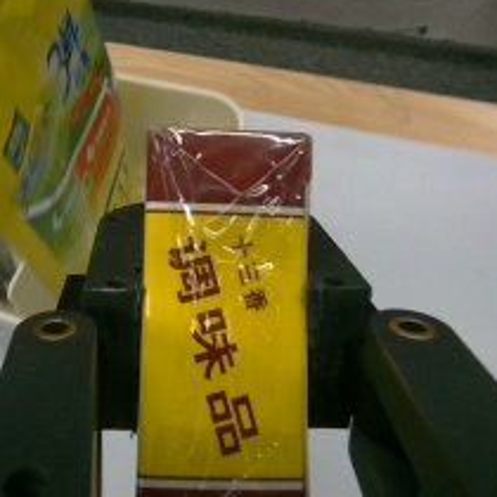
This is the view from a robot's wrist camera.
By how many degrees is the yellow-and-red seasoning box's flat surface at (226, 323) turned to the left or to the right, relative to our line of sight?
Right by 6 deg.
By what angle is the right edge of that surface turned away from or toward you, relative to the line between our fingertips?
Toward by 2 deg.
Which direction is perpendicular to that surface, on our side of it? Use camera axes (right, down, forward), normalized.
x=0.15, y=-0.08, z=-0.99
